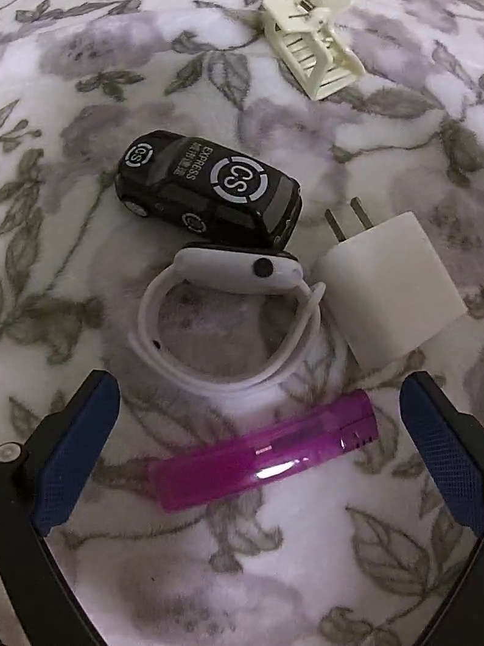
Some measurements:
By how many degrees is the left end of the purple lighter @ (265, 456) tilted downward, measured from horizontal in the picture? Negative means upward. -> 19
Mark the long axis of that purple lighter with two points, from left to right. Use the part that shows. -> (152, 490) and (375, 412)
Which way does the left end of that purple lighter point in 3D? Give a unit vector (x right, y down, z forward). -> x=-0.94, y=0.33, z=-0.03
